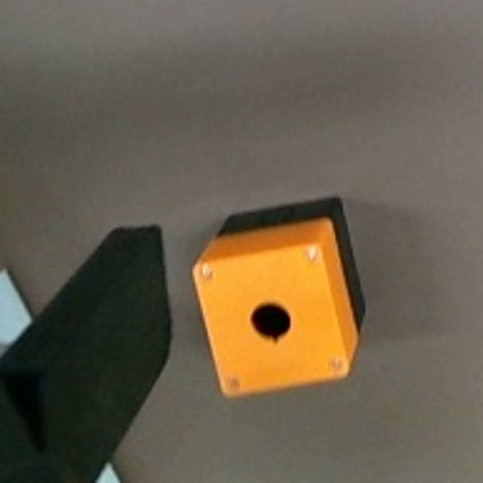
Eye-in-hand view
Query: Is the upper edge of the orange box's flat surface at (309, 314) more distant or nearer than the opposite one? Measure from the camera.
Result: Nearer
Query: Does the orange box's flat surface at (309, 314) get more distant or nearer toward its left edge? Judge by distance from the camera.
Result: More distant
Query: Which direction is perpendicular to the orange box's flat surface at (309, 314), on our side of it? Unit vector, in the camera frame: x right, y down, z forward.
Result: [-0.26, 0.42, -0.87]
